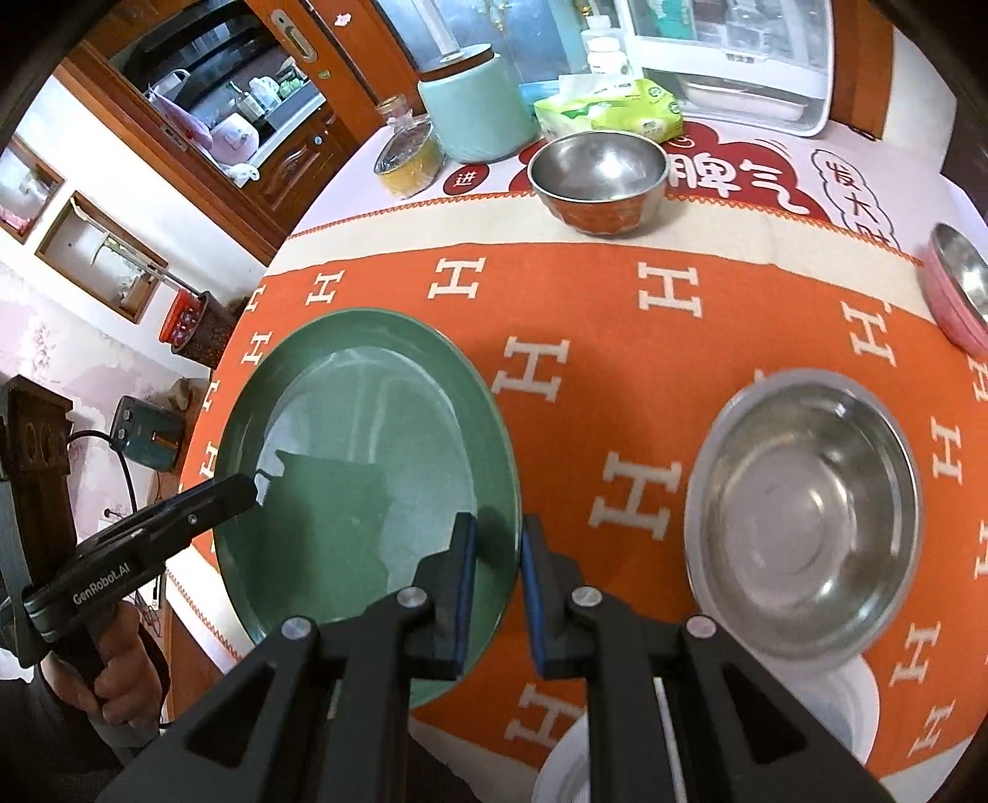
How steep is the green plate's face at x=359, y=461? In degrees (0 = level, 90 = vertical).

13 deg

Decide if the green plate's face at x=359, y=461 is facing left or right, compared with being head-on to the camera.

left

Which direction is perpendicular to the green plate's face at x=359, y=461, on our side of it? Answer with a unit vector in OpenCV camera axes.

x=-0.33, y=-0.17, z=-0.93

